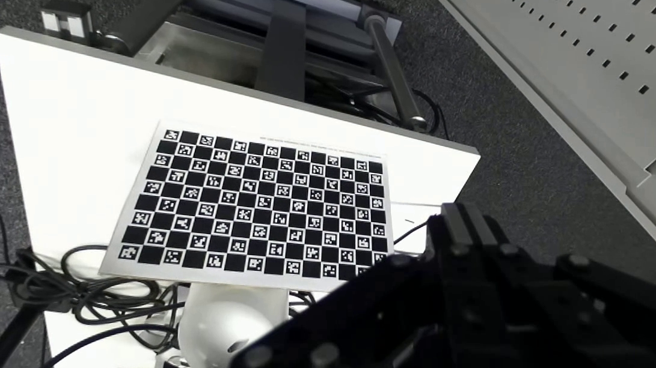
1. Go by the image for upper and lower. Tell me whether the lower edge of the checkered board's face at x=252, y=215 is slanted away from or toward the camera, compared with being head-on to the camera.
Toward the camera.
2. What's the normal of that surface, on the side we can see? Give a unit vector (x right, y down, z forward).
x=0.20, y=-0.60, z=-0.78
